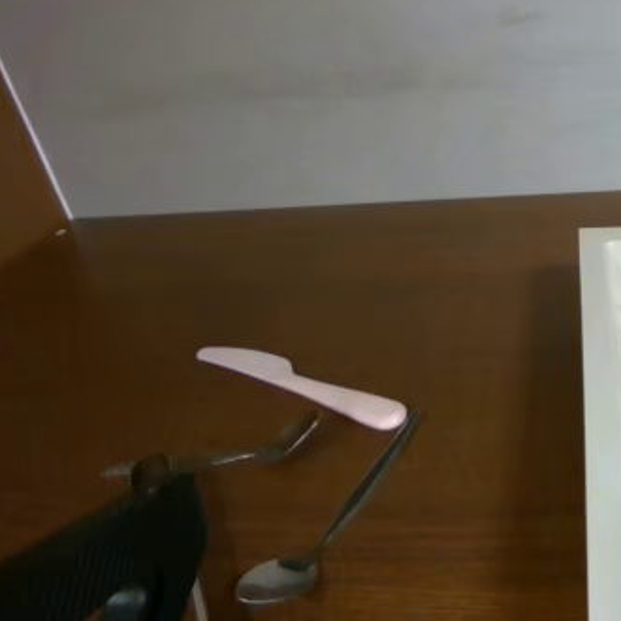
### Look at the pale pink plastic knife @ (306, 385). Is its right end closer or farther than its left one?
Closer.

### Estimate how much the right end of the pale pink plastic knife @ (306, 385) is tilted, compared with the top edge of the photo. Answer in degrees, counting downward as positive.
22

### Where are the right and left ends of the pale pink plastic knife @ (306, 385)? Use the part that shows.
(402, 423) and (203, 343)

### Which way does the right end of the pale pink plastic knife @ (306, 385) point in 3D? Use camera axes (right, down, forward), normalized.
[0.66, 0.22, -0.72]

